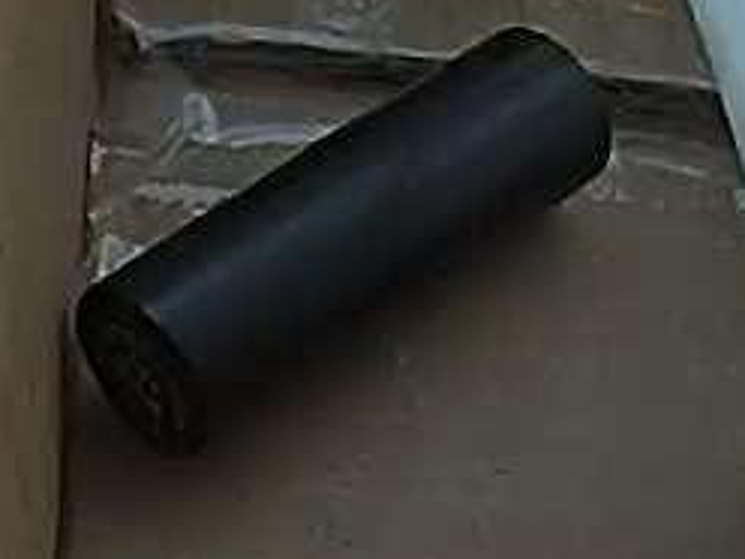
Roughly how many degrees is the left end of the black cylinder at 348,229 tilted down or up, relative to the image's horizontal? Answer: 34 degrees down
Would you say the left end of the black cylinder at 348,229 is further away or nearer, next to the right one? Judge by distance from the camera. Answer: nearer
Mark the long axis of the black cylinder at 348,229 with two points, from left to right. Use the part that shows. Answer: 100,400 and 595,59
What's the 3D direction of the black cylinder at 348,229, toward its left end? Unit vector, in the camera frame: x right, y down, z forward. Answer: x=-0.69, y=0.49, z=-0.54
